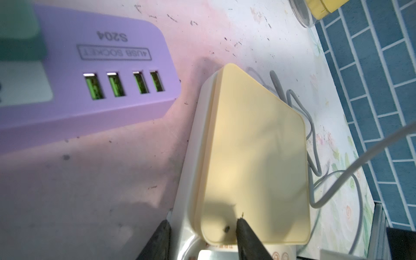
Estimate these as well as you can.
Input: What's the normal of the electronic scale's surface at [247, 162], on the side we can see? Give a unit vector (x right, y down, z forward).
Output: [0.57, -0.24, -0.78]
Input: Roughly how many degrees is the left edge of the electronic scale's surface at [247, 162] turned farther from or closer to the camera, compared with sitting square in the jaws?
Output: Closer by 33 degrees
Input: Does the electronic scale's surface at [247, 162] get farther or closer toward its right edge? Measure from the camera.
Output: Farther
